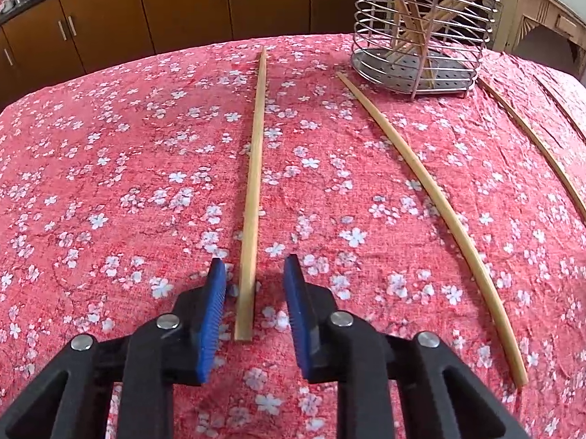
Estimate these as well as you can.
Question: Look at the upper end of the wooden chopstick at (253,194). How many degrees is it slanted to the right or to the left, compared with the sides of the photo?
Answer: to the right by 4 degrees

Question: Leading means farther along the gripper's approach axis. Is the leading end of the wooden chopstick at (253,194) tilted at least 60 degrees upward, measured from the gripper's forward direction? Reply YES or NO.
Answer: NO

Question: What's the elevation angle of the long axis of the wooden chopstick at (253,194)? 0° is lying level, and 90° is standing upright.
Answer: 0 degrees

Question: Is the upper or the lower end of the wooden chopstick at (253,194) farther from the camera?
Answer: the upper end

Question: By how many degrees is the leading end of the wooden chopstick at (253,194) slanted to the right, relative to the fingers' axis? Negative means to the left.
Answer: 4

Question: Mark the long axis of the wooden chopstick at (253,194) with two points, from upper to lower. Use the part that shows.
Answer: (263,47) and (243,341)

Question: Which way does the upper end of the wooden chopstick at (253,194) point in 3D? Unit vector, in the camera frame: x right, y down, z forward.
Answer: (-0.02, -0.84, 0.55)

